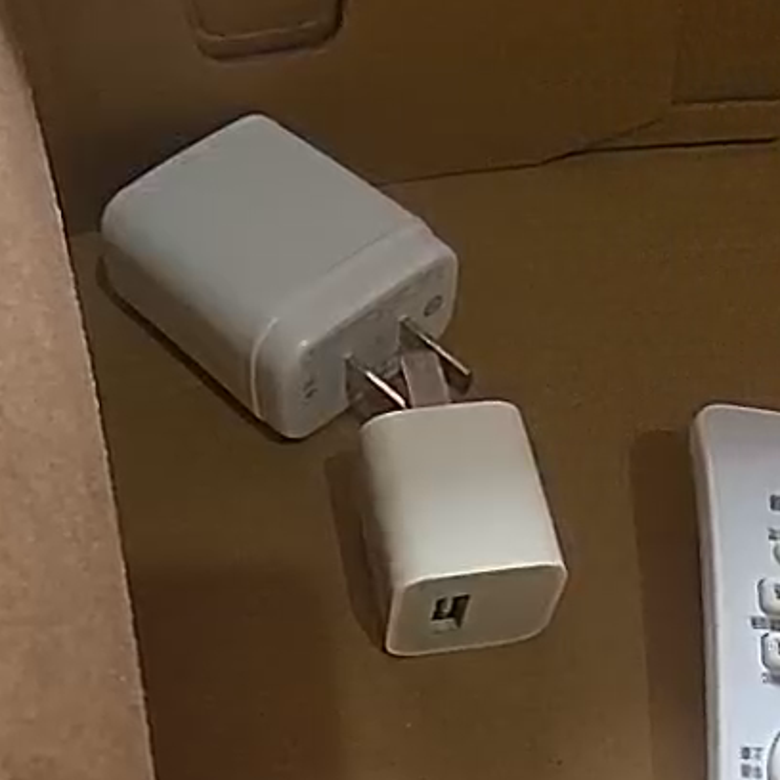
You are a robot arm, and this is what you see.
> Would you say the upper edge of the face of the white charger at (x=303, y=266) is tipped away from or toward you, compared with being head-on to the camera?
Away.
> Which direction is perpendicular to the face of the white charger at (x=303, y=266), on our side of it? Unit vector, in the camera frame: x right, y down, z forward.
[0.05, -0.59, -0.80]
